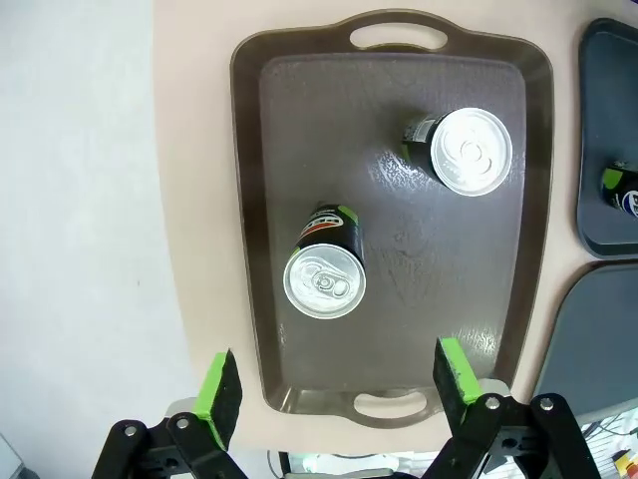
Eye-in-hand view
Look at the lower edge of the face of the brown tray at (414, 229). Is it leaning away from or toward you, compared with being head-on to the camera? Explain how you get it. Normal (right, down, forward): (-0.08, 0.31, -0.95)
Result: away
